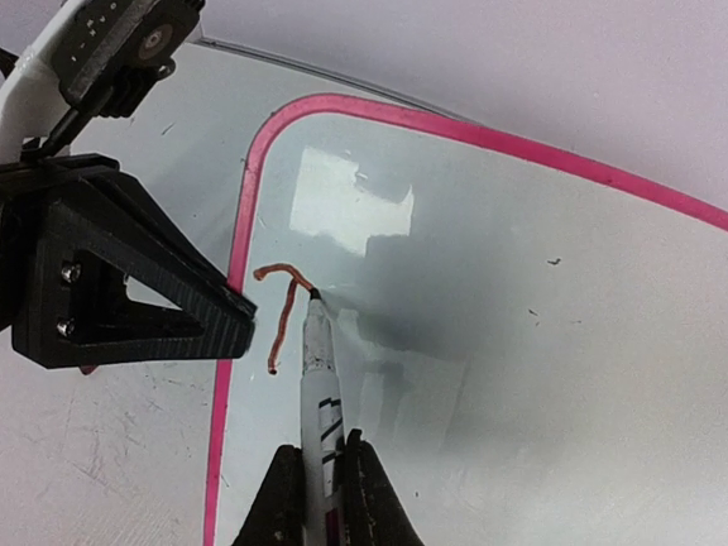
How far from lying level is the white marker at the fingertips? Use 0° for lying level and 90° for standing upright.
24 deg
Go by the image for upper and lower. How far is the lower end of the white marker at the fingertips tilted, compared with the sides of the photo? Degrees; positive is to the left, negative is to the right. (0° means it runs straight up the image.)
-2
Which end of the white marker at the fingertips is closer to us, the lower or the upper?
the lower end
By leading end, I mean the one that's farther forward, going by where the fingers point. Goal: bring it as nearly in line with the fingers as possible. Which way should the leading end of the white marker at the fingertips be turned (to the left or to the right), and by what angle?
turn it to the right by 1 deg
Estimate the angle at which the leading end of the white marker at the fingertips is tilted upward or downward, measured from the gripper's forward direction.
upward by 3 deg
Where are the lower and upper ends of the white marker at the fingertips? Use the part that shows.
x=325, y=545 and x=316, y=289
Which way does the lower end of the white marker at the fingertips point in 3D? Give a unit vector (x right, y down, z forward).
(0.11, 0.54, -0.83)
